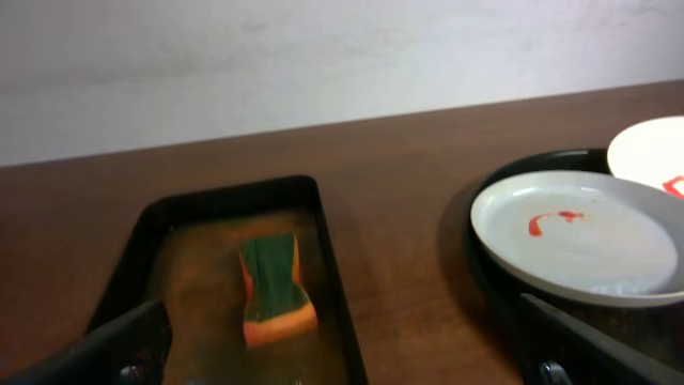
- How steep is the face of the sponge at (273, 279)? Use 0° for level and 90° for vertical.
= 6 degrees
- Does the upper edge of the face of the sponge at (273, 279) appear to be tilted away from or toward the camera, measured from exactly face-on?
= Away
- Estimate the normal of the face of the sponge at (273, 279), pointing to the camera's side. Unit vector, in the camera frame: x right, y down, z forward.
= [0.03, -0.80, -0.60]
